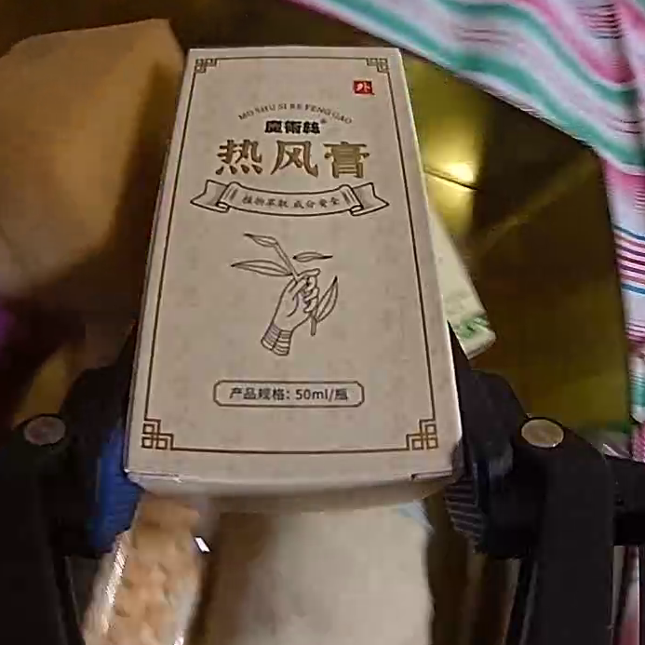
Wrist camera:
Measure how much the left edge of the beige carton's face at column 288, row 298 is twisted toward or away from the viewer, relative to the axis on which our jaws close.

toward by 2°

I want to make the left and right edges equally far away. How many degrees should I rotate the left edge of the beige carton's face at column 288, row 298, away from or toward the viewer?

turn it away from the viewer by 3°

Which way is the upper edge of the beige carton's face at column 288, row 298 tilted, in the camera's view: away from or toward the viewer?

away

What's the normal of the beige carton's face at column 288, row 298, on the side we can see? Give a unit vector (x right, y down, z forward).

[0.11, -0.36, -0.93]

